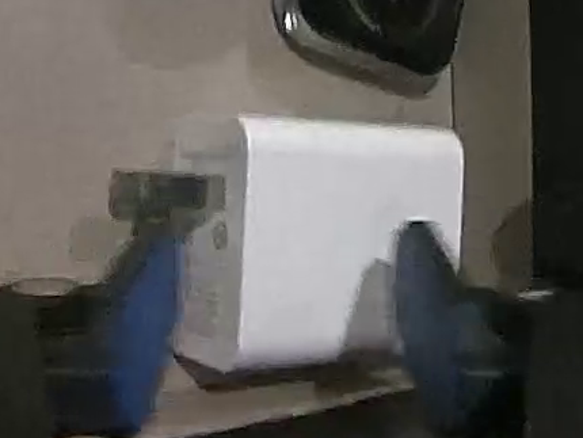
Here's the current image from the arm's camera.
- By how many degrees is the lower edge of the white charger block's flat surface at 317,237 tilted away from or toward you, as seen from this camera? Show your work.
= Normal (right, down, forward): (0.55, 0.08, -0.83)
Result: 7° away
